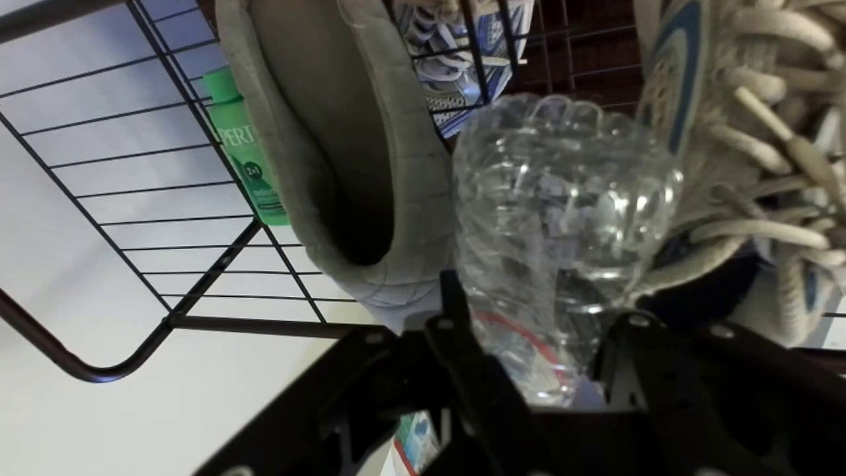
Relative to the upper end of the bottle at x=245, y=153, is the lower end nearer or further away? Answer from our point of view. Further away
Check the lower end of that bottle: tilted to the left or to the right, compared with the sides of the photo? Right
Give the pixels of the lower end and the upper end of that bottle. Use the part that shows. x=276, y=228 and x=211, y=70
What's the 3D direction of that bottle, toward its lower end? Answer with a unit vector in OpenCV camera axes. x=0.20, y=0.85, z=0.49
